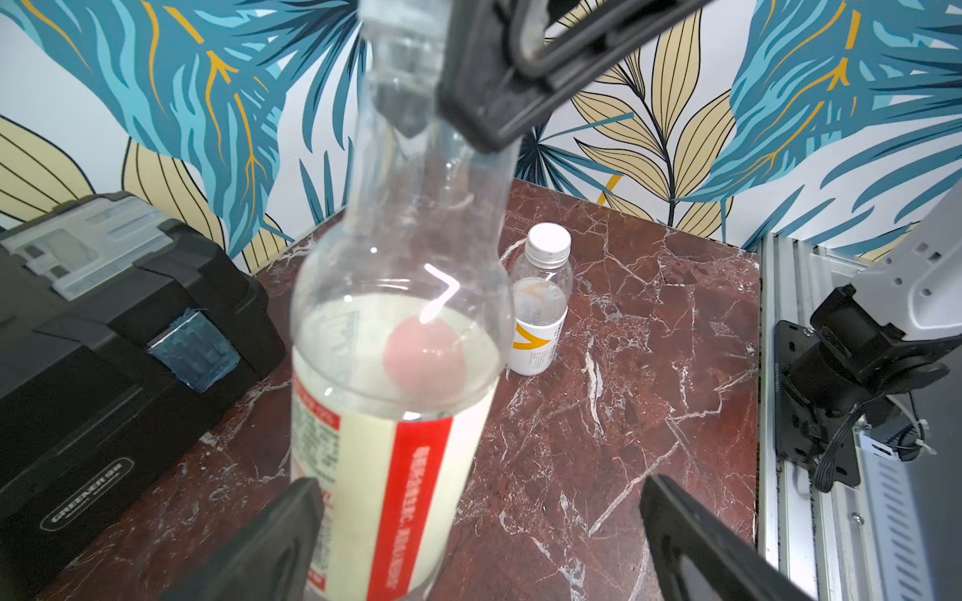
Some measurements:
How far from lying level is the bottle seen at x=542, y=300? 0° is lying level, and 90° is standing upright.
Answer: 80°.
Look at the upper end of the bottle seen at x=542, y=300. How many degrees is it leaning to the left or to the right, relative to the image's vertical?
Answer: To the right by 7°.
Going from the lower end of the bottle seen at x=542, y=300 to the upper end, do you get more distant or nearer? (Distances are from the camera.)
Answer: Nearer.
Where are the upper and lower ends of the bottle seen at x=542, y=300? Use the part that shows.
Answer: x=552, y=223 and x=532, y=376
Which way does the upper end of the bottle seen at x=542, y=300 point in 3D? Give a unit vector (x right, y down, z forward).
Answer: (-0.01, -0.78, -0.63)
